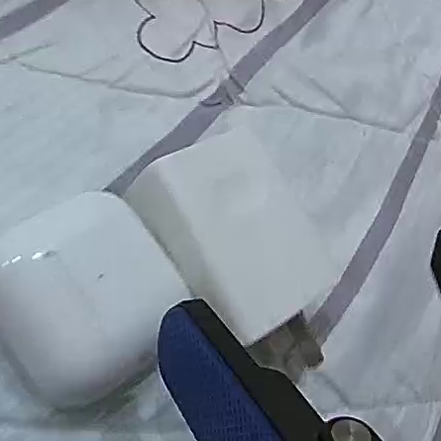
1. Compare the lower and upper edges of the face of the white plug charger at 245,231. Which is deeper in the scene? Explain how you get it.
Normal (right, down, forward): x=0.46, y=-0.43, z=-0.78
Result: The upper edge.
